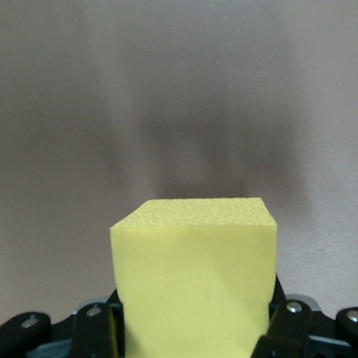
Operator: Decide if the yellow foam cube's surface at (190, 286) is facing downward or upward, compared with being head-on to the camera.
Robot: down
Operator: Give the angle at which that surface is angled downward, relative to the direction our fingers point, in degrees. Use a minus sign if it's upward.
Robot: 1
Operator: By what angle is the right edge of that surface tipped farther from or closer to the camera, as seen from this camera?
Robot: 7 degrees closer
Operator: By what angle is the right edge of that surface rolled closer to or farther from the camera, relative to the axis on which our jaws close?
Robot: 1 degree closer
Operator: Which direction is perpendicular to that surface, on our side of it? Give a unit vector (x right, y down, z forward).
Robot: (-0.15, 0.20, -0.97)
